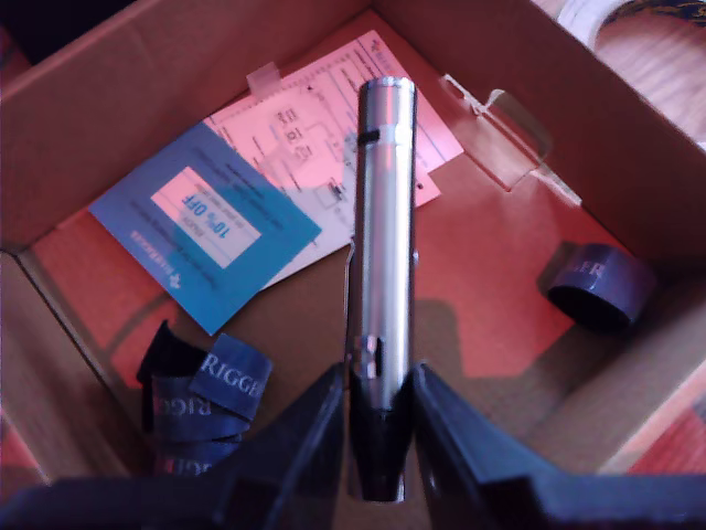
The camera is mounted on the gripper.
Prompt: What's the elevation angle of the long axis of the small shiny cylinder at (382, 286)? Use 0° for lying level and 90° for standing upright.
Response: 5°

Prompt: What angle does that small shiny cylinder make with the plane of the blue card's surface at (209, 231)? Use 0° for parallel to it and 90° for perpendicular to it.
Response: 7°

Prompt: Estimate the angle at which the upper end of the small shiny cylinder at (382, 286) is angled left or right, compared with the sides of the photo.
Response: right by 2°

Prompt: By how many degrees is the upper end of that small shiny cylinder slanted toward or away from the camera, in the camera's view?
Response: away from the camera by 11°

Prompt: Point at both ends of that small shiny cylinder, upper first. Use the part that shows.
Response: (389, 77) and (375, 499)

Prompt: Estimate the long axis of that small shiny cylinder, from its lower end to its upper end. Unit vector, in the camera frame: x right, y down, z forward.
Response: x=0.04, y=-0.98, z=0.20

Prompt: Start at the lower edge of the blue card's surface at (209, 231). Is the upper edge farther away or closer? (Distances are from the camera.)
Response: farther away

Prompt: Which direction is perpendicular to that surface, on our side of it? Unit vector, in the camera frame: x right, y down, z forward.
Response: x=-0.01, y=-0.32, z=-0.95

